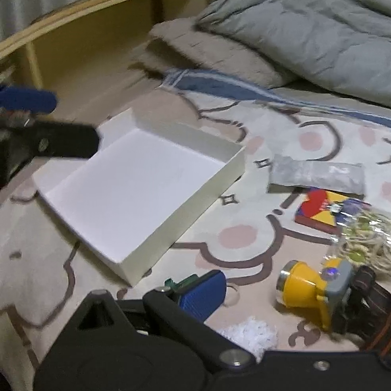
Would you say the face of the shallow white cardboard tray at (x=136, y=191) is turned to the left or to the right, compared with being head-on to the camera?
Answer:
To the left.
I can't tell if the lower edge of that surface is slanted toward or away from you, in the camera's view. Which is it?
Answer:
Toward me.
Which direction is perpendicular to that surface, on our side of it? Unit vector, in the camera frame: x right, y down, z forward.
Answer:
(-0.17, -0.74, -0.65)
